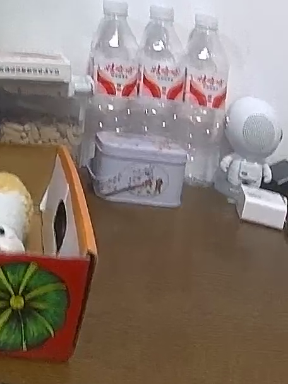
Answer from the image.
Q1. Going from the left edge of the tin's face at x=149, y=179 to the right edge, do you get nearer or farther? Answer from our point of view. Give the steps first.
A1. Normal (right, down, forward): x=0.26, y=0.28, z=-0.92
Result: farther

